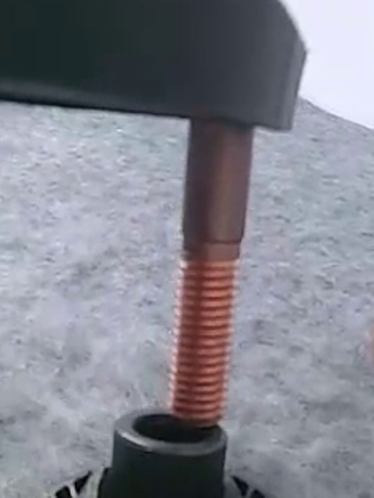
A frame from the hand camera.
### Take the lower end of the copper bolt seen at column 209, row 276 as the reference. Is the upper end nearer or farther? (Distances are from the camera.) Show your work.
Ends: upper column 223, row 123; lower column 195, row 423
Axis, lower to upper (right, down, forward): [0.08, -0.97, -0.24]
Result: nearer

